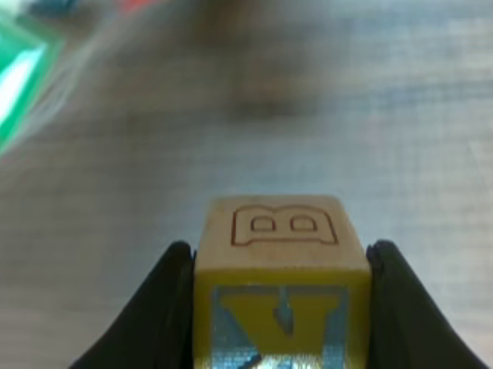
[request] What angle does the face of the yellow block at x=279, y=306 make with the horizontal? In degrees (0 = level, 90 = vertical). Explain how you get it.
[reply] Normal (right, down, forward): x=-0.02, y=0.15, z=-0.99
Up: x=-0.05, y=0.41, z=-0.91
Result: 16°
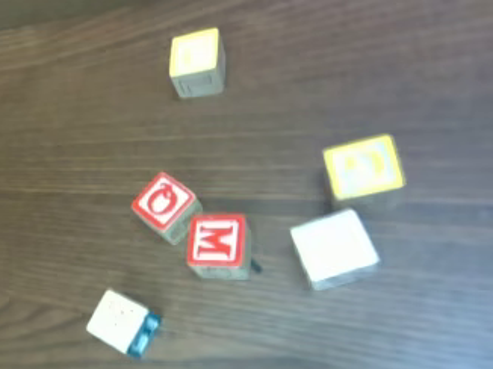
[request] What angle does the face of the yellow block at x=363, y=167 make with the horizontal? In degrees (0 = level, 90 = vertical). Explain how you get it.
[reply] Normal (right, down, forward): x=-0.17, y=-0.40, z=-0.90
Up: x=-0.14, y=-0.40, z=-0.91
Result: 2°
